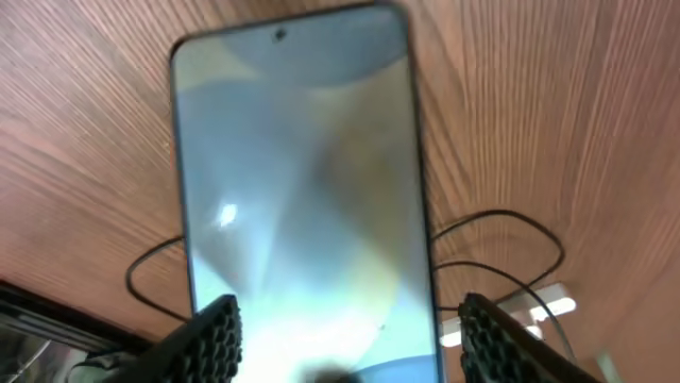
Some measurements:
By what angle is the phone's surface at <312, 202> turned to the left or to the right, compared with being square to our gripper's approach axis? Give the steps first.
Normal (right, down, forward): x=-0.19, y=0.05, z=-0.98
Fingers: x=0.01, y=-0.44, z=0.90
Result: to the left by 12°
